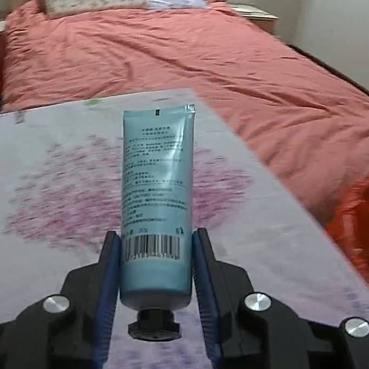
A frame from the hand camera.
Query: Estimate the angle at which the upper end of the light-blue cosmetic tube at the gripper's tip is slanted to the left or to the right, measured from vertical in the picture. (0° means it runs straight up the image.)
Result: 1° to the right
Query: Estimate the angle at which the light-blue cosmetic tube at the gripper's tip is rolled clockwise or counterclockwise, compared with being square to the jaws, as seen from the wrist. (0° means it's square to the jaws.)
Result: 1° clockwise
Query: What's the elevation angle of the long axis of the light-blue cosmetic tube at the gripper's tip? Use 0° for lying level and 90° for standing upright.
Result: 24°
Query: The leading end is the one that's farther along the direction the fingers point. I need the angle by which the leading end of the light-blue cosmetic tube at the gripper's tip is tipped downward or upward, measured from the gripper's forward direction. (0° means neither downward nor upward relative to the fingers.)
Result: 47° upward
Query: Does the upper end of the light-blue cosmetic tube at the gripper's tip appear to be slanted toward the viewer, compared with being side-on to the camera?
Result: No
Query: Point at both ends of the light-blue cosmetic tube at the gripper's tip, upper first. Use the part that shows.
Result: (159, 102) and (155, 311)
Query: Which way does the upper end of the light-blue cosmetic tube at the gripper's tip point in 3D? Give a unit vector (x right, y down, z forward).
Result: [-0.02, -0.91, 0.40]
